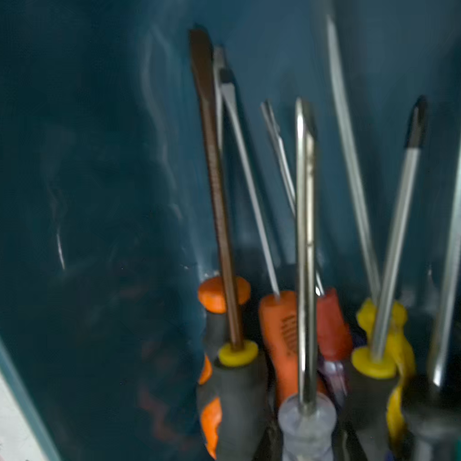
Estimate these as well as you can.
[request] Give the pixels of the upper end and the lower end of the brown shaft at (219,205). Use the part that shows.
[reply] (196,29) and (237,350)
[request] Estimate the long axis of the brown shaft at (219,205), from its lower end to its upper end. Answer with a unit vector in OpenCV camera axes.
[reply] x=-0.12, y=-0.99, z=-0.10
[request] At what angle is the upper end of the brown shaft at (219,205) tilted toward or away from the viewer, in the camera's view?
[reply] Toward the viewer by 2°.
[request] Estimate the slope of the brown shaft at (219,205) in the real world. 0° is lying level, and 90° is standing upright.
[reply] 10°.
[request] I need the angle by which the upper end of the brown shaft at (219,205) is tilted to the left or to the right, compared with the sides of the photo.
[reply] To the left by 7°.
